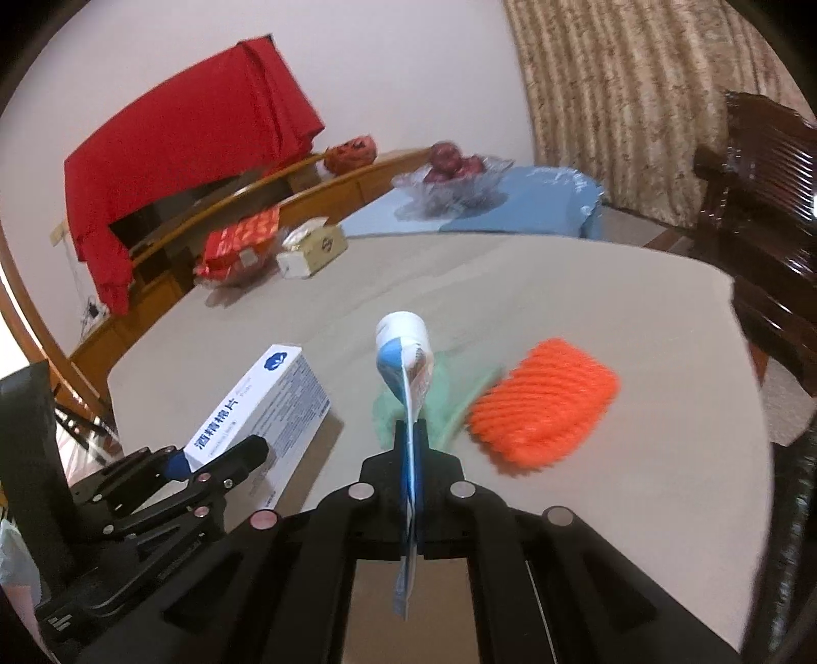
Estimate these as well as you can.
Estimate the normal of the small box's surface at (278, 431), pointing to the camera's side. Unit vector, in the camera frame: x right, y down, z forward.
[0.90, 0.04, -0.44]
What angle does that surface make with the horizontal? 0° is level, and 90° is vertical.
90°
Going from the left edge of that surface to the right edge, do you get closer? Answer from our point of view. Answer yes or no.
No
